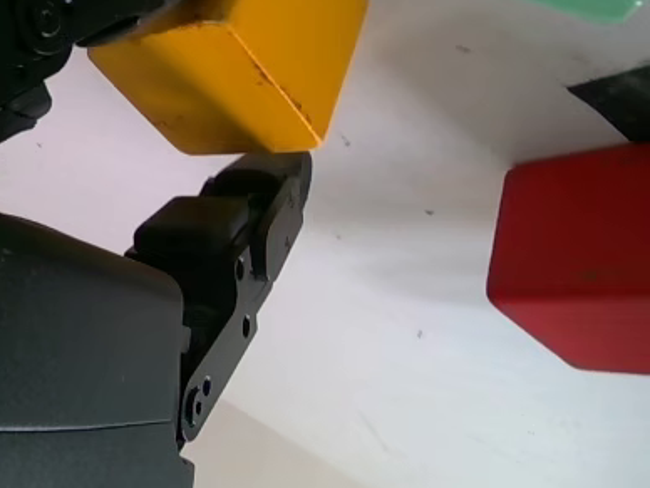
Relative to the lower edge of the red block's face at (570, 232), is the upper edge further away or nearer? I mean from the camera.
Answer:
further away
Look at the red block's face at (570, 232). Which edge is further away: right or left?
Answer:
left
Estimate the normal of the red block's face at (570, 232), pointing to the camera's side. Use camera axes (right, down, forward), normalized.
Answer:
x=-0.67, y=-0.51, z=-0.54
